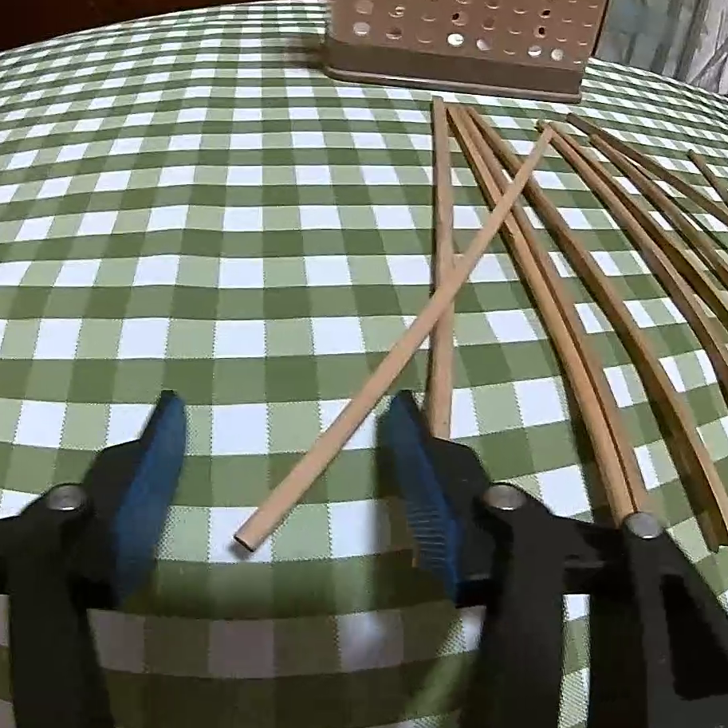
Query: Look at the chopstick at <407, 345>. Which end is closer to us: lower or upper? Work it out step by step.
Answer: Ends: upper <551, 130>; lower <241, 544>
Axis, lower to upper (right, down, forward): x=0.54, y=-0.66, z=0.53
Result: lower
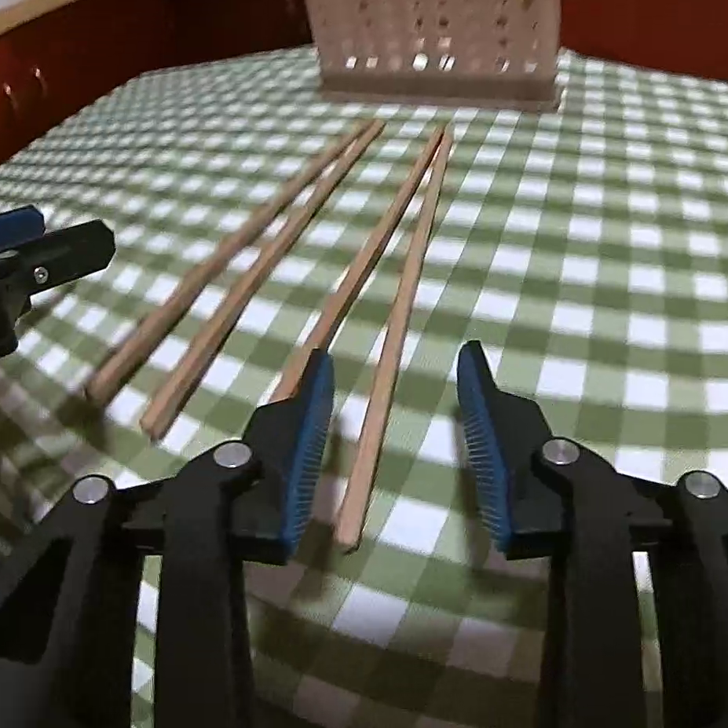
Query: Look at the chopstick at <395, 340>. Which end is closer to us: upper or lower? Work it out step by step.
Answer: Ends: upper <447, 129>; lower <340, 549>
Axis, lower to upper (right, down, forward): x=0.23, y=-0.77, z=0.59
Result: lower
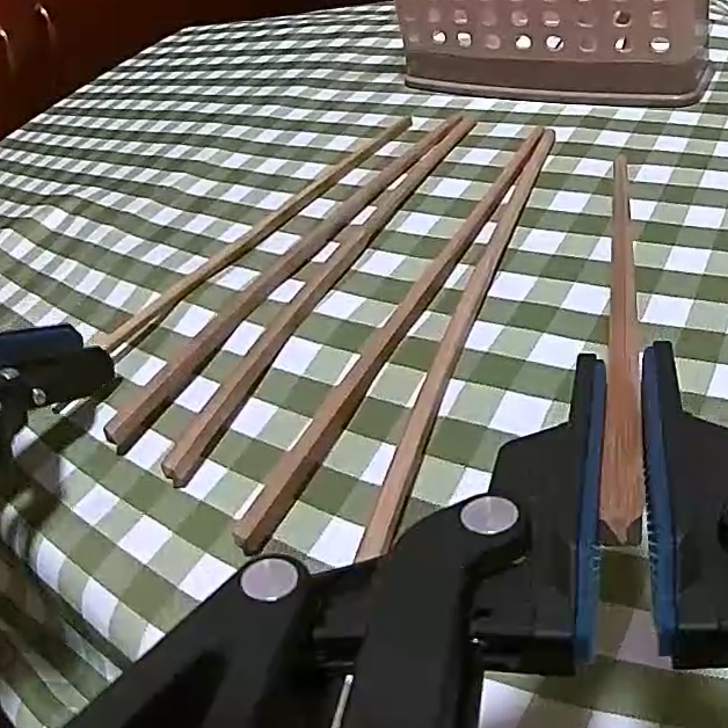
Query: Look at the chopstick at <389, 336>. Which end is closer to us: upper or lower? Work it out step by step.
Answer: Ends: upper <546, 127>; lower <242, 549>
Axis, lower to upper (right, down, forward): x=0.50, y=-0.68, z=0.53
Result: lower
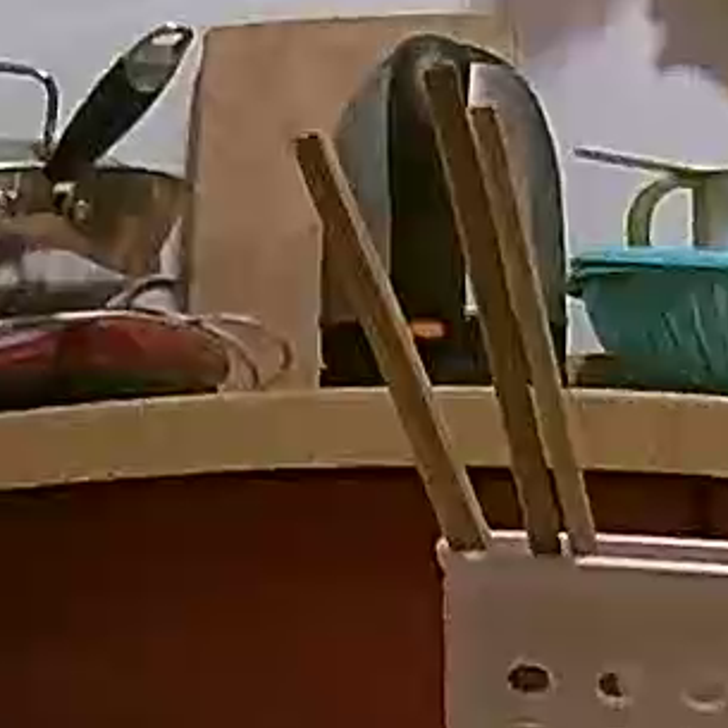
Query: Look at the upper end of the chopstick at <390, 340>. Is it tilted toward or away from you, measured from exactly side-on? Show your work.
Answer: Ends: upper <305, 131>; lower <471, 554>
Axis, lower to upper (right, down, forward): x=-0.34, y=-0.92, z=-0.19
Result: toward
